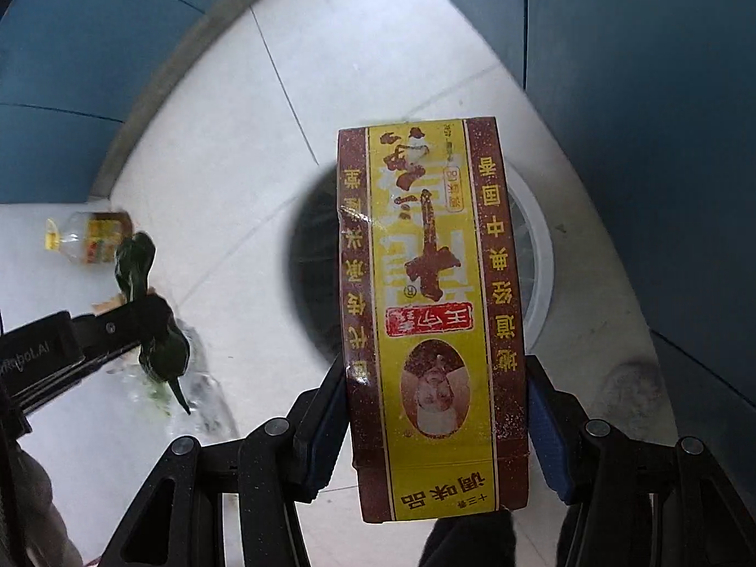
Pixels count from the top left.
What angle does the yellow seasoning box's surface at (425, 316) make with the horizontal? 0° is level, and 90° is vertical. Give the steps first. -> Normal (right, down, forward): [-0.16, -0.14, -0.98]
Up: [-0.39, 0.13, -0.91]
Result: 21 degrees
